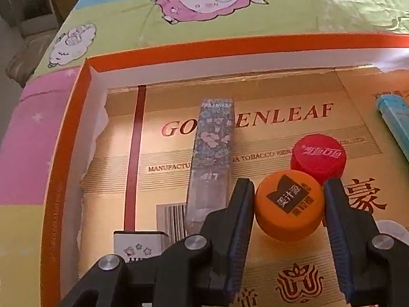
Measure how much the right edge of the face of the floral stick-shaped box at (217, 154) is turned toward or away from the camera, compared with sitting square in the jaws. 7 deg away from the camera
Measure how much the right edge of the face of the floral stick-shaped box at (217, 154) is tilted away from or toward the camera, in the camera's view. 4 deg toward the camera
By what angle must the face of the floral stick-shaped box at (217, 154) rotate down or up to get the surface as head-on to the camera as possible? Turn it 37 deg down
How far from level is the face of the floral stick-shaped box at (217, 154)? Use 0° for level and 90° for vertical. 3 deg
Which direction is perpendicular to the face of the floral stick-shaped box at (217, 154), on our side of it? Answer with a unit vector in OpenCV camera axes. [-0.08, -0.60, -0.79]
